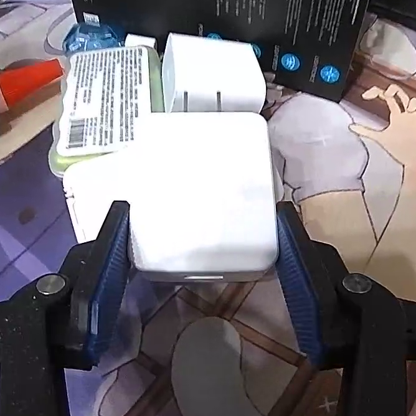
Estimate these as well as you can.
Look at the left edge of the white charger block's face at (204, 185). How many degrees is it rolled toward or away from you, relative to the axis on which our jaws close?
1 degree away

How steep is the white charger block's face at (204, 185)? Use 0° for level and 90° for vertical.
8 degrees

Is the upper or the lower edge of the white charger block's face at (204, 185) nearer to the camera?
lower

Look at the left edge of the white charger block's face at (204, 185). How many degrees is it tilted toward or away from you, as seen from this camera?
0 degrees

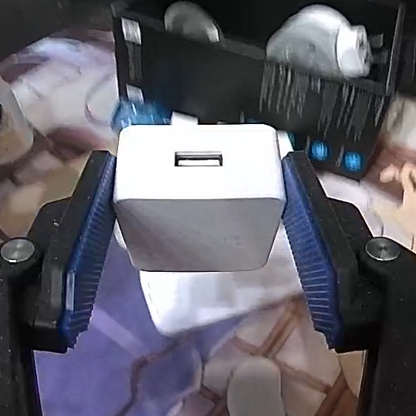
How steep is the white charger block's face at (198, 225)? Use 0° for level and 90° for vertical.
85 degrees

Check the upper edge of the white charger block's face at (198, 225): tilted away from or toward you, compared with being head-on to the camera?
toward

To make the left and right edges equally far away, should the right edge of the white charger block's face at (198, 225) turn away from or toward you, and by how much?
turn it 1 degree away from me

